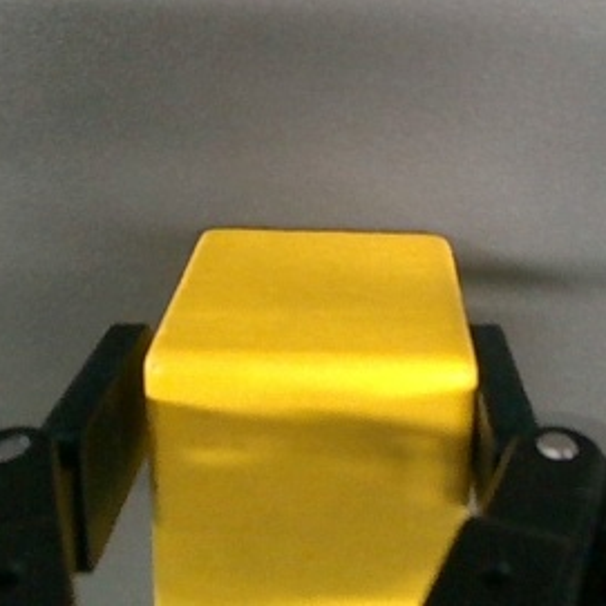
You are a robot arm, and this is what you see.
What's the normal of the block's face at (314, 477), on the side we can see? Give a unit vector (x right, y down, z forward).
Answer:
(-0.03, 0.43, -0.90)
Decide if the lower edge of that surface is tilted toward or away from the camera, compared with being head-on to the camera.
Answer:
away
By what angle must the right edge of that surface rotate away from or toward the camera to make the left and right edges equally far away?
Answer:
turn it away from the camera by 1 degree
